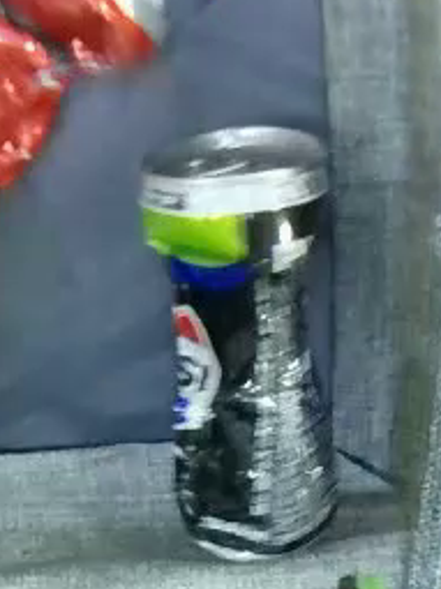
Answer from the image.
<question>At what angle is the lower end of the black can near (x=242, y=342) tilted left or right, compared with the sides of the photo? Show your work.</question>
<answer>Ends: lower (x=252, y=559); upper (x=226, y=126)
Result: right by 3 degrees</answer>
